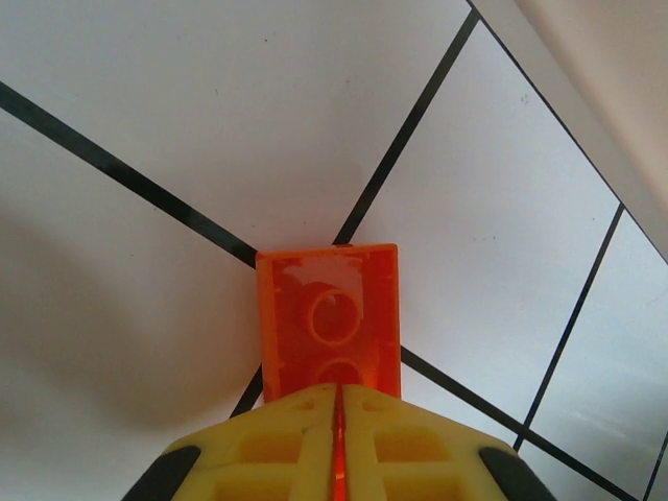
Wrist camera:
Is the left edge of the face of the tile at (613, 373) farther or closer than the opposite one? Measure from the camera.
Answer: Closer.
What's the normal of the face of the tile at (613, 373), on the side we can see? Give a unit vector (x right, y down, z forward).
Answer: x=0.46, y=0.06, z=-0.89
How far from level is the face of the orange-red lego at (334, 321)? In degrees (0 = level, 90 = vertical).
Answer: 5 deg.
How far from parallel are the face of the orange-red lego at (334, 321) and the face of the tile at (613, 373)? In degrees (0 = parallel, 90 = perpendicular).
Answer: 5 deg.
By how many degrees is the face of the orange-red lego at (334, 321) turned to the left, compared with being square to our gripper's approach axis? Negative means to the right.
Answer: -24
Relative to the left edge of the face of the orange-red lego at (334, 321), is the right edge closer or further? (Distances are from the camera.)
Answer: Further.
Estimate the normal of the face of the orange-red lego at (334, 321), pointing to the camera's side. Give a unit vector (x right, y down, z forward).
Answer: x=0.38, y=0.07, z=-0.92
